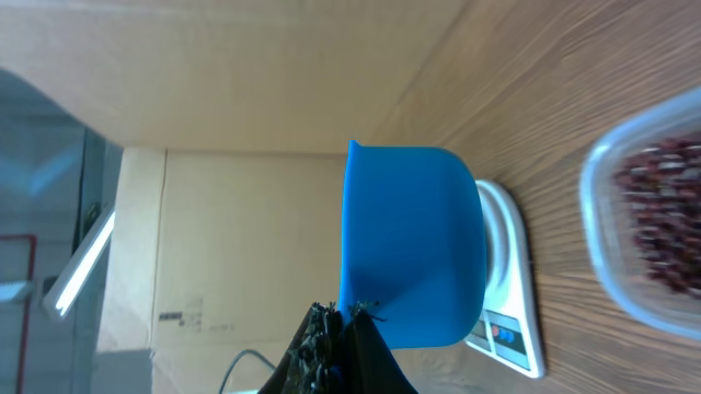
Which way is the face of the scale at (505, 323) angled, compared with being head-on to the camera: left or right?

left

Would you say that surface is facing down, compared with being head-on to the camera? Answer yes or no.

yes

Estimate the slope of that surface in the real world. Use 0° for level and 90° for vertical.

6°

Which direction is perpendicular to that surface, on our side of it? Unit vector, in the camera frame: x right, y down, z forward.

[-0.97, 0.13, -0.21]

